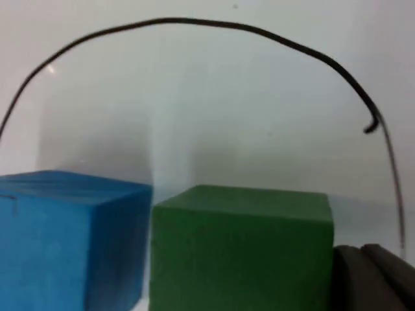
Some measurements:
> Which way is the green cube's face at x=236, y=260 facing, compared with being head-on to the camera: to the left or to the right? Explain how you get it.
Normal (right, down, forward): (-0.23, -0.04, -0.97)
Result: Left.
